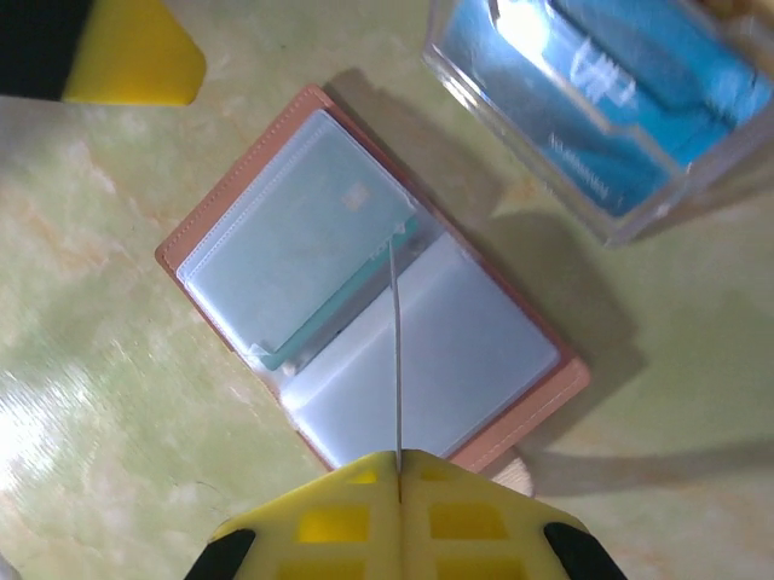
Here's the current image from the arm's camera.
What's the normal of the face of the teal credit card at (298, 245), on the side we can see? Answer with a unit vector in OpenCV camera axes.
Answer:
x=-0.27, y=0.01, z=-0.96
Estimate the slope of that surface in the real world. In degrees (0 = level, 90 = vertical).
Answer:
2 degrees
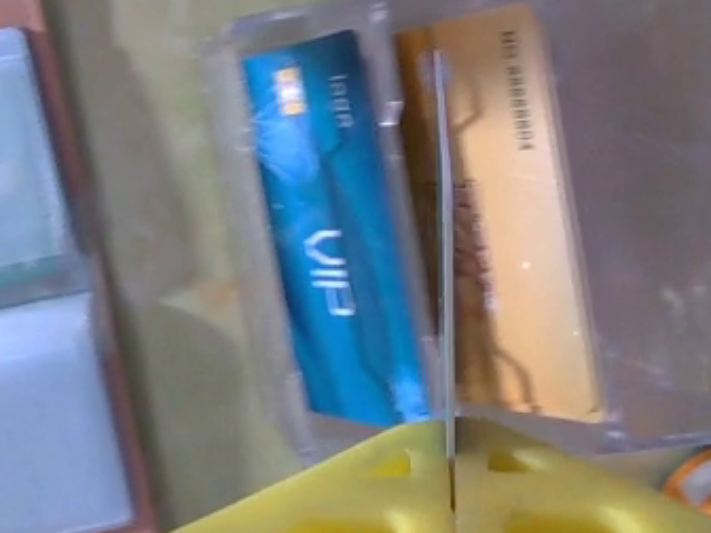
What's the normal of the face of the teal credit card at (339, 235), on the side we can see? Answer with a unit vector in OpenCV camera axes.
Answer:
x=-0.70, y=0.28, z=-0.65
